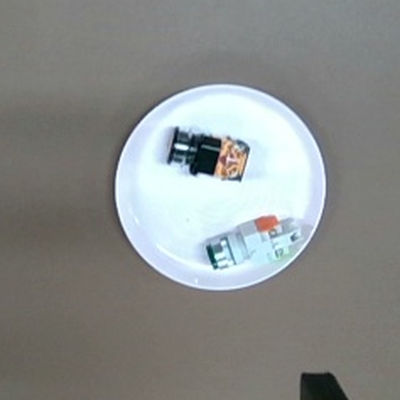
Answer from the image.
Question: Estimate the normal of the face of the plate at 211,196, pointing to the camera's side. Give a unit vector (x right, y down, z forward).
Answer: [-0.01, 0.23, -0.97]

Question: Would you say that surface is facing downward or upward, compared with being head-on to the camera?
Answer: Down

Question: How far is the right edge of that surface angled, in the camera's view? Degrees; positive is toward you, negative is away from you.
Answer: 0

